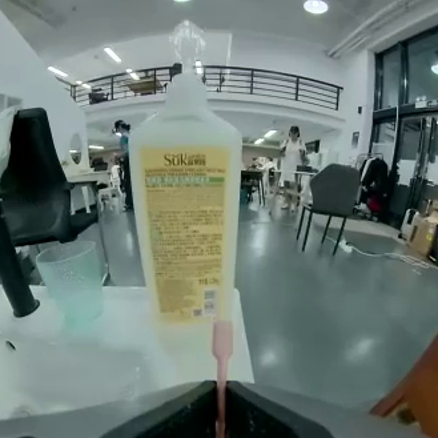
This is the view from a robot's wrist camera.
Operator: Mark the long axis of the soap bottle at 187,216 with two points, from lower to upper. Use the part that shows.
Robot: 200,347 and 180,68
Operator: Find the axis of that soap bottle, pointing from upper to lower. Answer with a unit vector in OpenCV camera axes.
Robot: x=0.02, y=0.98, z=0.19
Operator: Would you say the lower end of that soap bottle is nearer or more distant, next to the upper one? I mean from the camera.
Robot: more distant
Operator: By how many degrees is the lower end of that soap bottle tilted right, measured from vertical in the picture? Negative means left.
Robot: 4
